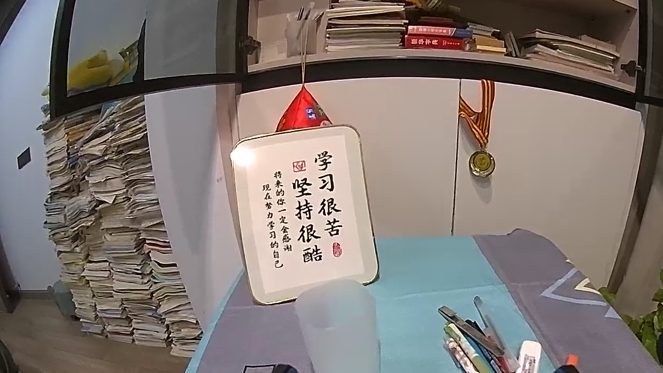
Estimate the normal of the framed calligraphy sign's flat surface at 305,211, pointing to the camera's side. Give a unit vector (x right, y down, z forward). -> (0.10, -0.18, -0.98)
